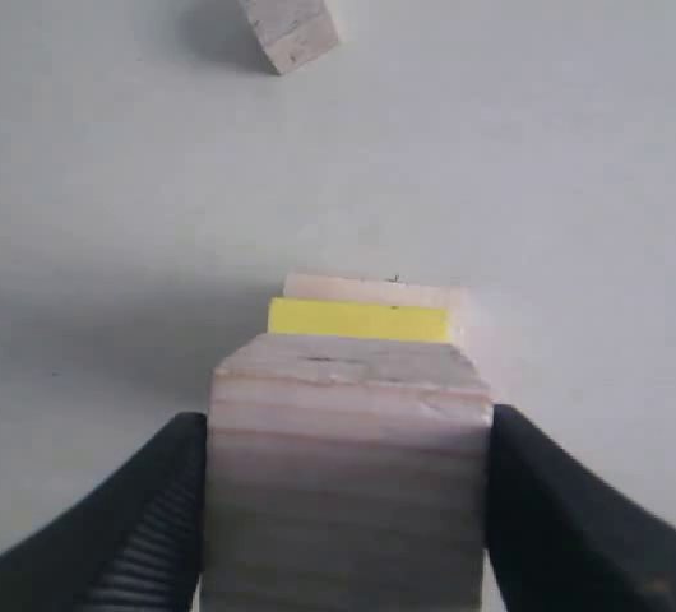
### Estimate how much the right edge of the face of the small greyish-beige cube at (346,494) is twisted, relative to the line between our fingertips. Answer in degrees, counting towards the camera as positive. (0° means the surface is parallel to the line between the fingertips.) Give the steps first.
Normal (right, down, forward): (-0.07, 0.08, -0.99)
Line between the fingertips: (1.00, 0.02, 0.02)
Result: 5

